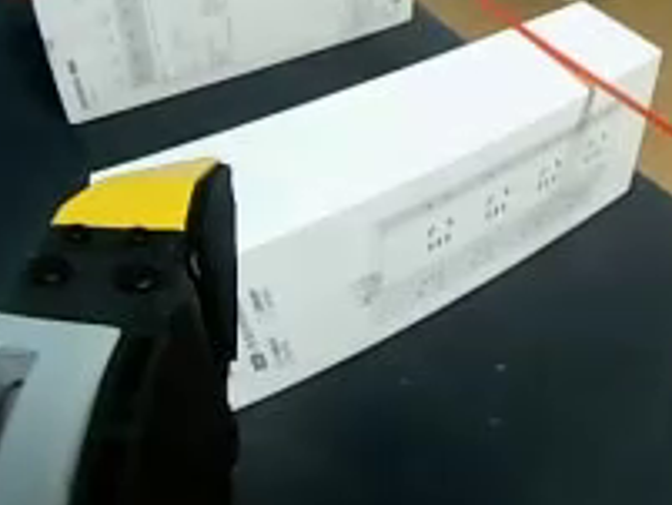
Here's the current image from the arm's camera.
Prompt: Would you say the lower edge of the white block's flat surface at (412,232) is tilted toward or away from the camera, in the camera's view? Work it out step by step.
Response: Normal (right, down, forward): [0.50, 0.67, -0.55]
Result: Away from the camera

